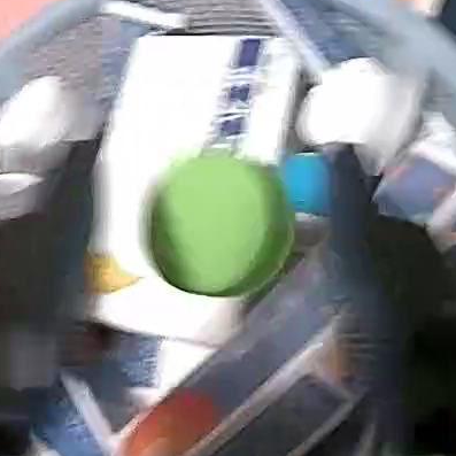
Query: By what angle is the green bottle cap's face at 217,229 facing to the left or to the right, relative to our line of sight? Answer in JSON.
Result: {"direction": "left", "degrees": 13}
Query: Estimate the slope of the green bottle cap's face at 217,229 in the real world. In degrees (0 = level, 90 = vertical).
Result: 15°.
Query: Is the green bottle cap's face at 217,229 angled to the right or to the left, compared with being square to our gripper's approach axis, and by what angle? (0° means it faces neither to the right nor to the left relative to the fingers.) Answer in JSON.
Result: {"direction": "left", "degrees": 18}
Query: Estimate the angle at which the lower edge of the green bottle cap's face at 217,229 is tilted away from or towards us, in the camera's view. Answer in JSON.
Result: {"direction": "towards", "degrees": 3}
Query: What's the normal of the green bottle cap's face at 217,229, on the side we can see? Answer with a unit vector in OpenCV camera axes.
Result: (-0.22, -0.06, -0.97)
